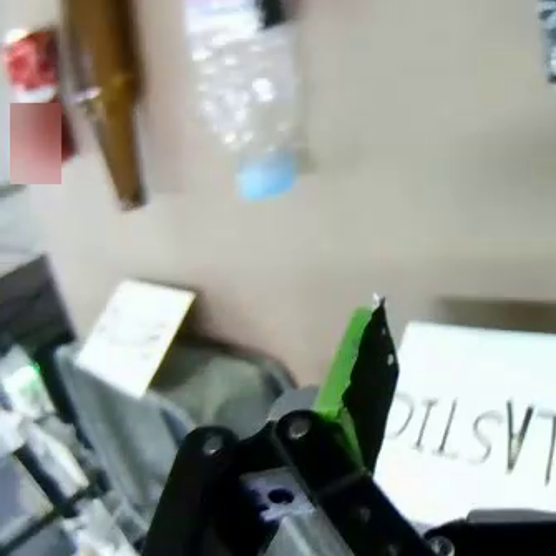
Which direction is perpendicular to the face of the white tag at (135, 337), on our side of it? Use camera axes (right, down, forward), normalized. (-0.60, -0.56, -0.57)
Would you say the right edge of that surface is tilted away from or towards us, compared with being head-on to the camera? towards
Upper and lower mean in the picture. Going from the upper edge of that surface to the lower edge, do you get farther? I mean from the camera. no
